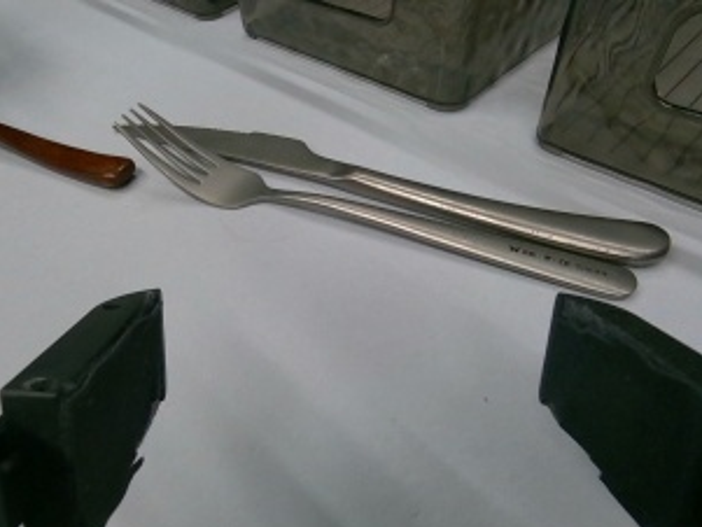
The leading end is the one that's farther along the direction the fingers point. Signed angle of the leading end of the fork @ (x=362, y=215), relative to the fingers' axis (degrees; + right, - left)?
-63
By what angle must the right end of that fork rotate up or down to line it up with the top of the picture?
Turn it up by 14°
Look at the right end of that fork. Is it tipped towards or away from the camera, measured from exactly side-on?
Towards
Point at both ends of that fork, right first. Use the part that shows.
(x=636, y=284) and (x=109, y=151)
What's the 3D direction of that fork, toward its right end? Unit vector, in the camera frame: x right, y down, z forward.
x=0.92, y=0.27, z=-0.29
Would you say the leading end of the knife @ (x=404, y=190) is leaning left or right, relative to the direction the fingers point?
Left
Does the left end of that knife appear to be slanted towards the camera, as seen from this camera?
No
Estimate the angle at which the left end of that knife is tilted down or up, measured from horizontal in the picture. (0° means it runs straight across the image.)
Up by 15°
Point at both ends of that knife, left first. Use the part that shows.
(x=175, y=129) and (x=663, y=261)
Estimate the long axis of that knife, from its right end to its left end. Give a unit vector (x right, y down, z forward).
x=-0.89, y=-0.31, z=0.33
